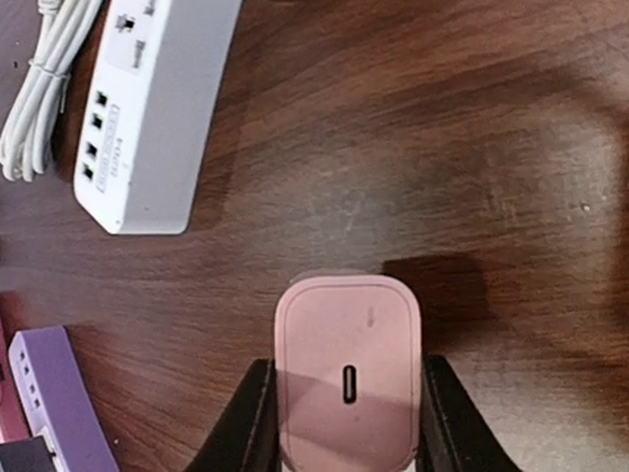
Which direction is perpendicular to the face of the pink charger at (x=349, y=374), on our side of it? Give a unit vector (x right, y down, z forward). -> (-0.10, -0.04, -0.99)
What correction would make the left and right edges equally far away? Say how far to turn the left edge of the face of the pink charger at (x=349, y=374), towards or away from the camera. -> turn it 2° towards the camera
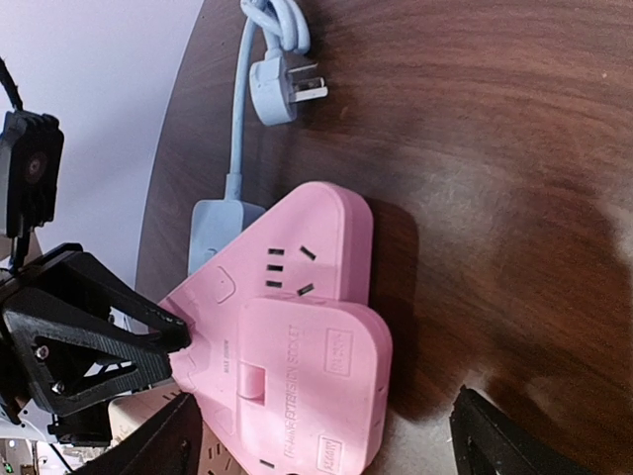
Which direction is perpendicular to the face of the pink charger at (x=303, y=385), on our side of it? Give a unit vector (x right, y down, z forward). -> (-0.53, -0.09, -0.84)
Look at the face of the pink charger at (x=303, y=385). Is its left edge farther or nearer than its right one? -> farther
